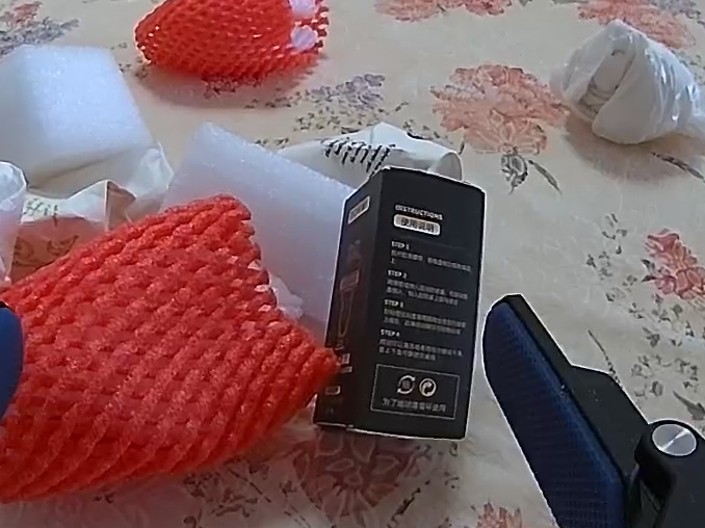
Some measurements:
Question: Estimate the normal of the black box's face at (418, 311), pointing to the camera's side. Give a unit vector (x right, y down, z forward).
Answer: (0.32, -0.25, -0.91)

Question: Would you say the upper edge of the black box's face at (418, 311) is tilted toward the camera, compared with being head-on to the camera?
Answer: no

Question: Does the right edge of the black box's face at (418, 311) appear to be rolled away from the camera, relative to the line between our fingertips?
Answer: yes

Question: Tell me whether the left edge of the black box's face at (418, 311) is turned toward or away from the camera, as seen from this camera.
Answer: toward

